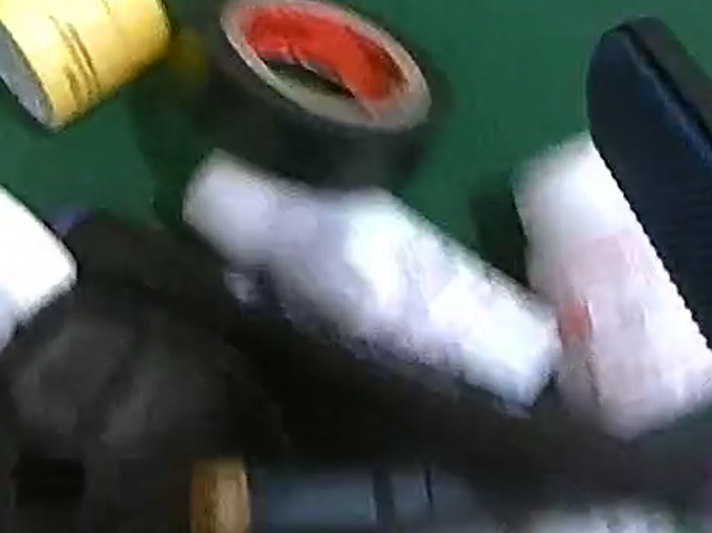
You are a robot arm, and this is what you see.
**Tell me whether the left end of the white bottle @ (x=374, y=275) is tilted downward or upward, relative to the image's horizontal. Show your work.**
Ends: left (x=191, y=179); right (x=562, y=358)
Result: Up.

